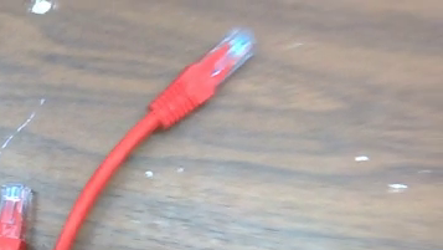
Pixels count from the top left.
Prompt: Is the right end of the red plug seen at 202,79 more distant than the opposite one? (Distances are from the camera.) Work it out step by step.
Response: Ends: right 252,35; left 156,118
Axis, left to right (right, down, forward): x=0.69, y=-0.58, z=0.43
Result: Yes.

